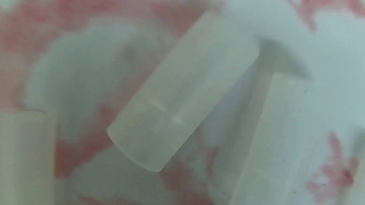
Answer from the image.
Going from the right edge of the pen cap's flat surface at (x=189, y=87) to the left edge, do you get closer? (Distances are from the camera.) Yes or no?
Yes
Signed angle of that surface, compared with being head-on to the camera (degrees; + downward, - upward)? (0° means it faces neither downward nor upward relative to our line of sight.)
3
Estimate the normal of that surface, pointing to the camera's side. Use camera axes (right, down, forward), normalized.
(0.19, 0.10, -0.98)
